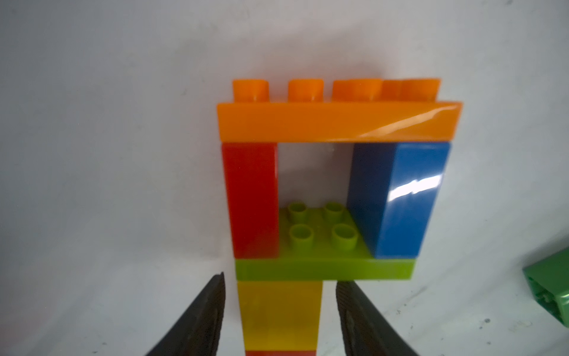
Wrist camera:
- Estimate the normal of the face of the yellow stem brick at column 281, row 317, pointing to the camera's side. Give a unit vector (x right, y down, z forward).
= (0.04, 0.39, -0.92)
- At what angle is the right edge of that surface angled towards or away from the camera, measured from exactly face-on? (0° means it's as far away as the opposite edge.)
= away by 3 degrees
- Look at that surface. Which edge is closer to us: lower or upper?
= upper
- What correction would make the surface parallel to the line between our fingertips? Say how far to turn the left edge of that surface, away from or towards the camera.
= turn it away from the camera by 1 degree
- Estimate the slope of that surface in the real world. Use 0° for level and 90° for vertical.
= 2 degrees
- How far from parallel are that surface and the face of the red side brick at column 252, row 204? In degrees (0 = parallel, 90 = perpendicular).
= 0 degrees
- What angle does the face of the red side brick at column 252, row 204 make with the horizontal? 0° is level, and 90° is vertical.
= 2 degrees
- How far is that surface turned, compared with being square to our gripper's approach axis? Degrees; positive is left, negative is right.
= -2
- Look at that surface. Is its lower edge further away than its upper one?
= yes
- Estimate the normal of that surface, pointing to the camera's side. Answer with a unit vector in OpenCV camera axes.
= (0.04, 0.39, -0.92)
